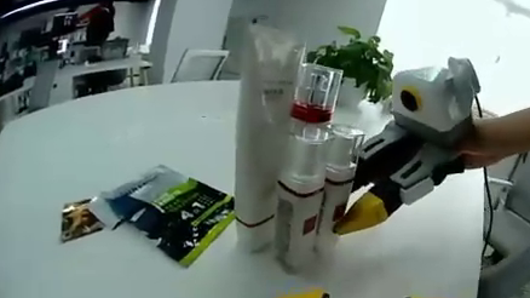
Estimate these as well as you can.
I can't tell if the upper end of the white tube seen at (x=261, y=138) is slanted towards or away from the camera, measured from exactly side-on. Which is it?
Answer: Towards
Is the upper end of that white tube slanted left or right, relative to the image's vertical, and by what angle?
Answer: 7 degrees right
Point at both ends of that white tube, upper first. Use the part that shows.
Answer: (x=282, y=28) and (x=254, y=250)
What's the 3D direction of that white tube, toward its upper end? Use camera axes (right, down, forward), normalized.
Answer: x=0.10, y=-0.94, z=-0.31
